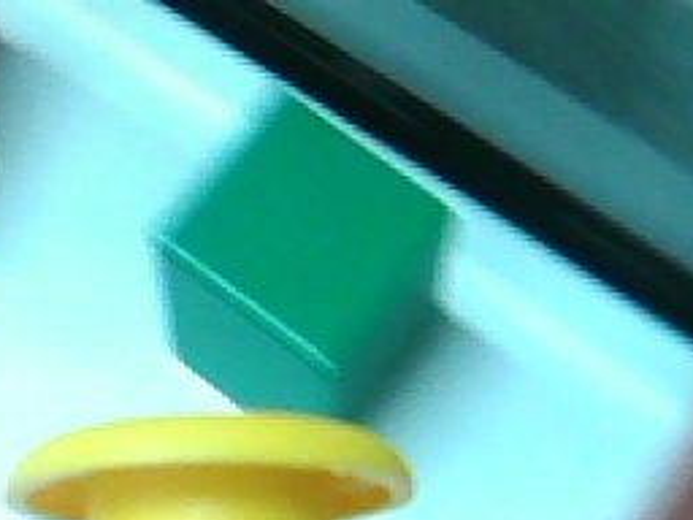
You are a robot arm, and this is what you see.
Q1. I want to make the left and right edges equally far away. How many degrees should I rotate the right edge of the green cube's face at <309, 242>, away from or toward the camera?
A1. turn it 1° toward the camera

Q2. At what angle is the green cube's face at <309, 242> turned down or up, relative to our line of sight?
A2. 29° up

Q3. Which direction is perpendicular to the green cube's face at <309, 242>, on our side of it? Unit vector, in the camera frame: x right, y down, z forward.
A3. (0.05, -0.48, -0.88)

